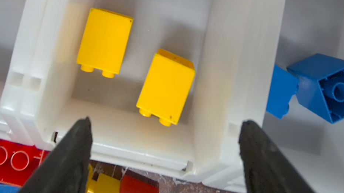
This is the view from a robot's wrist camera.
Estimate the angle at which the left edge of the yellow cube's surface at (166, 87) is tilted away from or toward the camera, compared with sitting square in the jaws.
0 degrees
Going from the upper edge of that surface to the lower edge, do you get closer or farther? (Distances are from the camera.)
farther
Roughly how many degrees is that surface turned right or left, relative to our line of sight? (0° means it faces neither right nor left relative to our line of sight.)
2 degrees right
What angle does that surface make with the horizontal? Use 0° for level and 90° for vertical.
4 degrees
